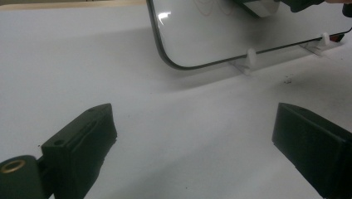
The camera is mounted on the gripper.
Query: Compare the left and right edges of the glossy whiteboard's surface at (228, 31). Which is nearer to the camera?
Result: left
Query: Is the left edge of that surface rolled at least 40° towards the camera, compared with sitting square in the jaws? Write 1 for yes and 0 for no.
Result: 0
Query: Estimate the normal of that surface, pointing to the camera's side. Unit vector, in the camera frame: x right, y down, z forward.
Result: (0.40, 0.07, -0.91)
